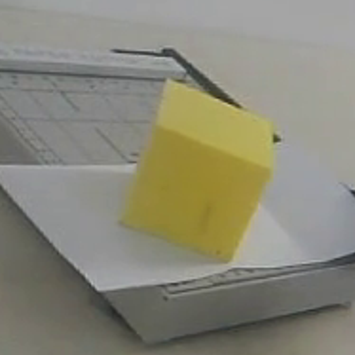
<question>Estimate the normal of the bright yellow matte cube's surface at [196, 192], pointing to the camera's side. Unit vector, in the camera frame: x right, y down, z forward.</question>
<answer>(-0.09, 0.44, -0.89)</answer>
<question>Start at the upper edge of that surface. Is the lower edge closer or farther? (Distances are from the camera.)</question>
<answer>farther</answer>
